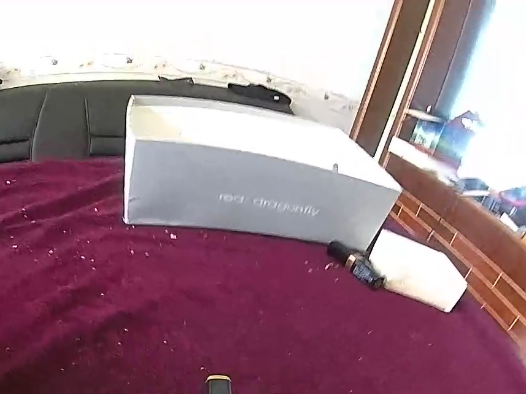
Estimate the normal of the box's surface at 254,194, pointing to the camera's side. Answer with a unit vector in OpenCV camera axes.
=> x=0.24, y=0.51, z=-0.83
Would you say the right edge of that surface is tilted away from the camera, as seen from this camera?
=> yes
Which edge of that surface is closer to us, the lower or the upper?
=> upper
